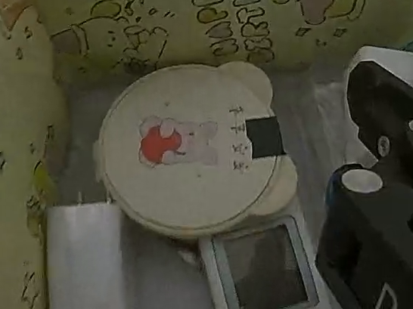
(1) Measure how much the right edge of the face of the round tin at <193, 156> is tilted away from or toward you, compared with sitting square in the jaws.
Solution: Toward by 5°
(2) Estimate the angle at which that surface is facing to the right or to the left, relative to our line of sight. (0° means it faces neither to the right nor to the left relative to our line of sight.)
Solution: Right by 1°
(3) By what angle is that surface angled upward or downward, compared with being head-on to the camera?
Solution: Up by 18°
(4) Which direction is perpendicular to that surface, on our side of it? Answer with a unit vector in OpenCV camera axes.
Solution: (0.04, -0.32, -0.95)
